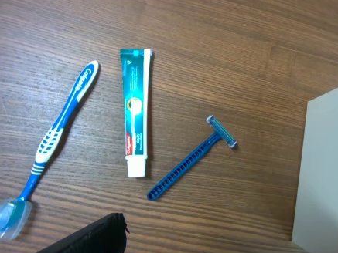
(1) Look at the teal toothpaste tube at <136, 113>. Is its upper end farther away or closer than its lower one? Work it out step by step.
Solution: Ends: upper <136, 47>; lower <136, 177>
Axis, lower to upper (right, down, forward): [-0.02, -0.97, 0.24]
Result: Farther away
